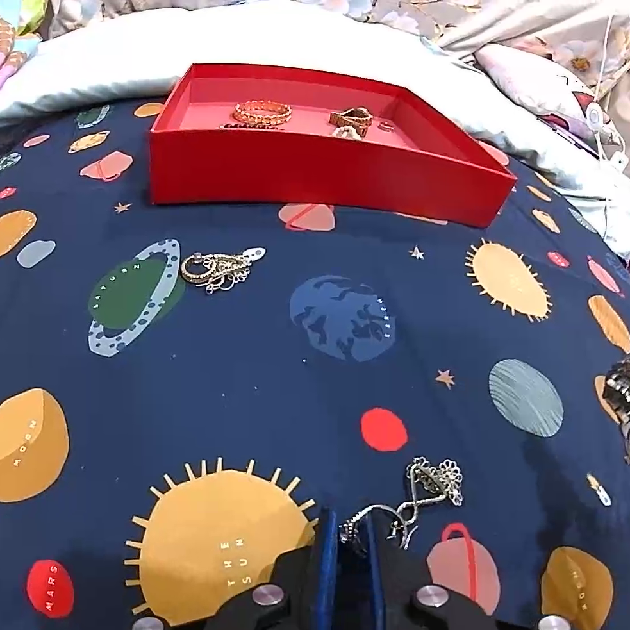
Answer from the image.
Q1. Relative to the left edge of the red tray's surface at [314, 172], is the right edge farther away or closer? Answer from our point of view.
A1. farther away

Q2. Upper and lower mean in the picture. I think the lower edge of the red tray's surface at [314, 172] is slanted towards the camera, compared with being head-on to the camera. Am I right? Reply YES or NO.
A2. NO

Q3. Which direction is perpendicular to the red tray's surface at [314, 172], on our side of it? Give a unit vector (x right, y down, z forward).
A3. (0.18, 0.75, -0.63)

